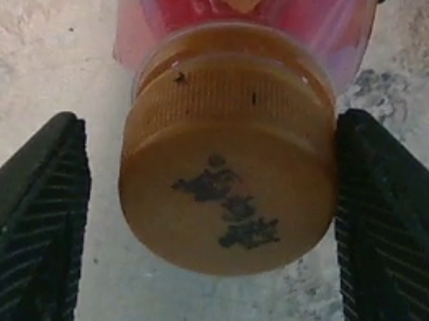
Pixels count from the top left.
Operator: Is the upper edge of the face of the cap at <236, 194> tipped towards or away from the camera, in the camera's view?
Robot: Towards.
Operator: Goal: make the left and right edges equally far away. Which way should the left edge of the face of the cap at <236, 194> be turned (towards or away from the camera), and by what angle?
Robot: Turn it away from the camera by 2 deg.
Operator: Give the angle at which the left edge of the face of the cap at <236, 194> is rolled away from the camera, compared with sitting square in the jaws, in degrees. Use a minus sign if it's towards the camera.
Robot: 0
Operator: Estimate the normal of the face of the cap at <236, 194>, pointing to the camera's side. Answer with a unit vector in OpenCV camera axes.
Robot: [0.00, 0.64, -0.77]
